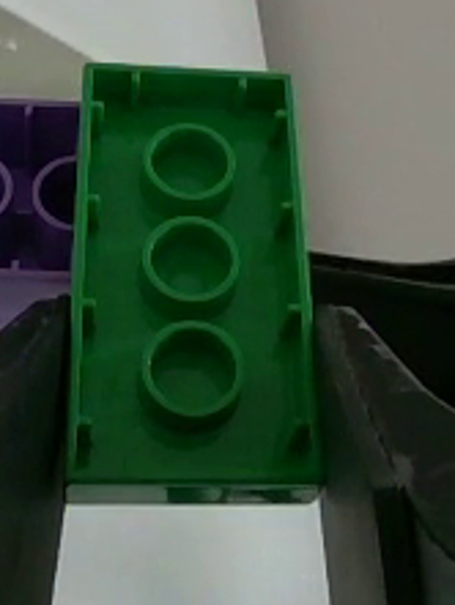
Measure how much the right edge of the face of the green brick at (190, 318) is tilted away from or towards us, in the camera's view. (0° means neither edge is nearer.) 7 degrees away from us
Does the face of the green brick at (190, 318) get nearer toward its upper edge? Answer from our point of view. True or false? false
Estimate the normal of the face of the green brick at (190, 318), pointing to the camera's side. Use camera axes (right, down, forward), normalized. x=0.14, y=-0.48, z=-0.87
